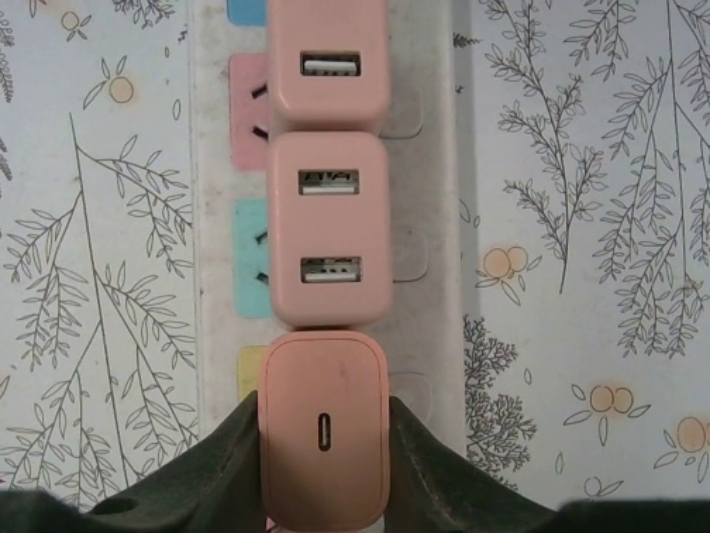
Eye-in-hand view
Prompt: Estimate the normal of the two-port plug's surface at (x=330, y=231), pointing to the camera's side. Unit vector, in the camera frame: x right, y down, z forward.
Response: x=0.10, y=-0.12, z=-0.99

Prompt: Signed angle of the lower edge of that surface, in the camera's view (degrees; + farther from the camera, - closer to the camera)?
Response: -11

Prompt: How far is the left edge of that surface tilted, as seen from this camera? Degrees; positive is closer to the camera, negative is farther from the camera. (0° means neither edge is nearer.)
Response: 4

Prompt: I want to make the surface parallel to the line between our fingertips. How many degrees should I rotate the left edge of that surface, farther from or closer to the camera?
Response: Turn it farther from the camera by 4 degrees.

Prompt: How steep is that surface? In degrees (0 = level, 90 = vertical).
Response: 1 degree.

